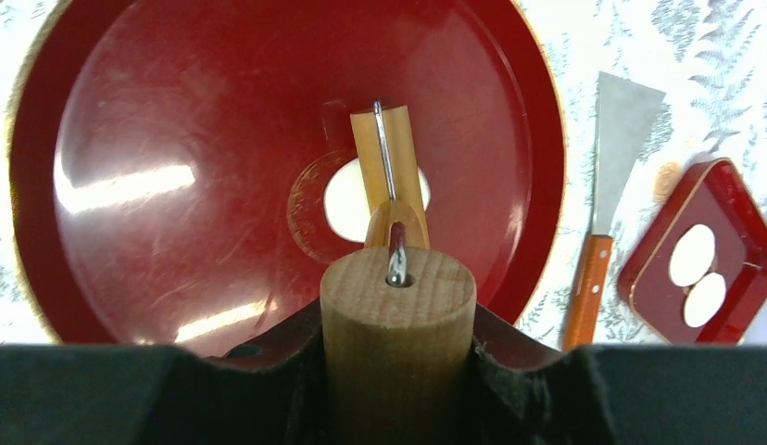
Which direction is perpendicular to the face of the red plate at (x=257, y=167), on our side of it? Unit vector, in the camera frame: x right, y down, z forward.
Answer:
(0.38, 0.24, -0.89)
